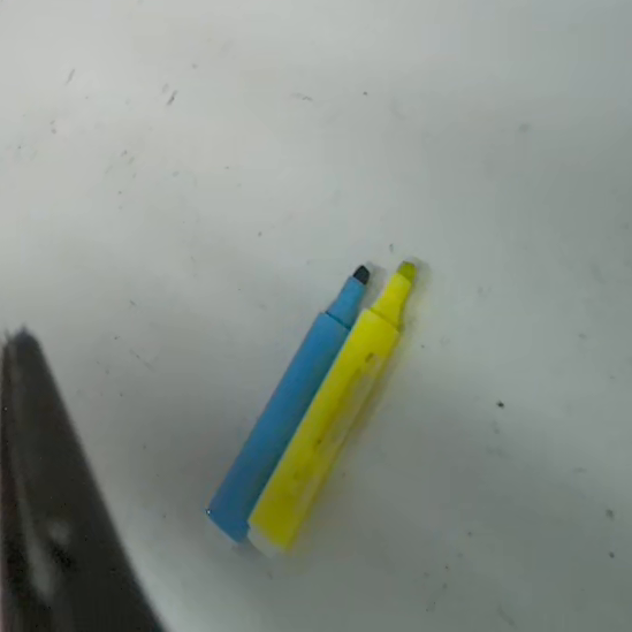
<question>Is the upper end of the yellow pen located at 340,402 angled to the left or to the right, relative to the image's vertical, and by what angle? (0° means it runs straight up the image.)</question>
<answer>to the right by 28°</answer>
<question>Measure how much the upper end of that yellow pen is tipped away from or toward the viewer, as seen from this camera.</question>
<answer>away from the viewer by 3°</answer>
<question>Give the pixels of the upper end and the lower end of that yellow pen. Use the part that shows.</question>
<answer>414,263 and 261,549</answer>
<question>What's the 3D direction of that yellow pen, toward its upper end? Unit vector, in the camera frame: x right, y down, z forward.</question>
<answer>x=0.54, y=-0.83, z=0.11</answer>
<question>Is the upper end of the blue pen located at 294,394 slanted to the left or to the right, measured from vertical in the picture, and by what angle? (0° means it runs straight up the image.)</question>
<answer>to the right by 30°</answer>
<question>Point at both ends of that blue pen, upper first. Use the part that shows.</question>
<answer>367,268 and 217,527</answer>
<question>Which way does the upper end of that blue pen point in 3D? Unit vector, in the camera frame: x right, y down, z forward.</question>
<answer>x=0.56, y=-0.82, z=0.11</answer>
